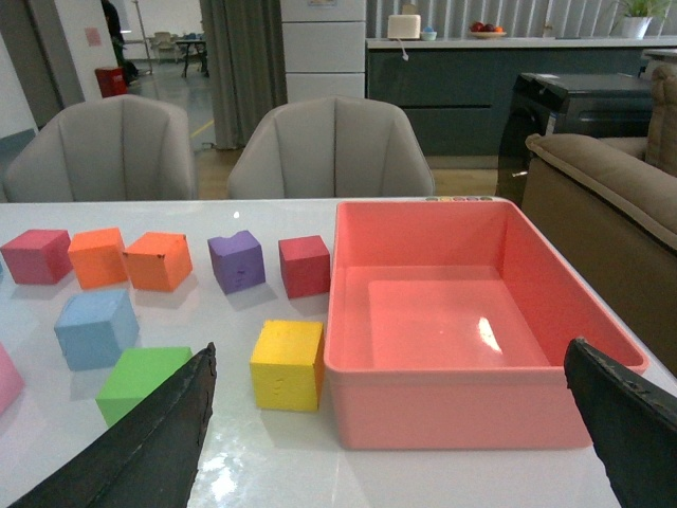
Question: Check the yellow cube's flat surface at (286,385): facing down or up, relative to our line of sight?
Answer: down

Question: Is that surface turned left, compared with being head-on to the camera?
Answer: yep

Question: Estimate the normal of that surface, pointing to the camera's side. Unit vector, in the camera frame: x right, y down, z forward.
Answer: [-0.08, 0.51, -0.86]

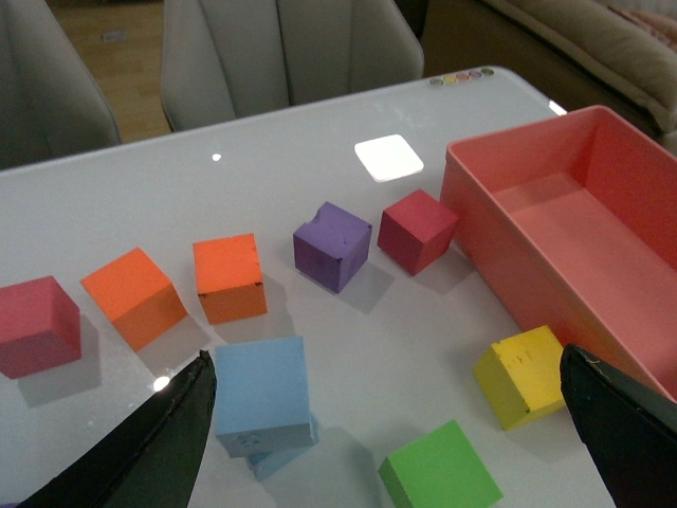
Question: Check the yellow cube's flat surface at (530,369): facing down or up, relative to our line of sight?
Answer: up

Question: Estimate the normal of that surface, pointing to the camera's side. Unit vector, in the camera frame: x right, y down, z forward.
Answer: [0.06, -0.61, -0.79]

